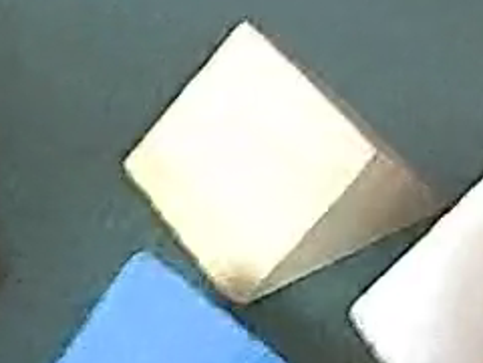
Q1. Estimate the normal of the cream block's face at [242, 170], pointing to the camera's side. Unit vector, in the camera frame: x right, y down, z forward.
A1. (-0.47, -0.23, -0.85)

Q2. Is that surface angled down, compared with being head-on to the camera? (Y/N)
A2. N

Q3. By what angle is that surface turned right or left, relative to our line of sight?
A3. left by 29 degrees

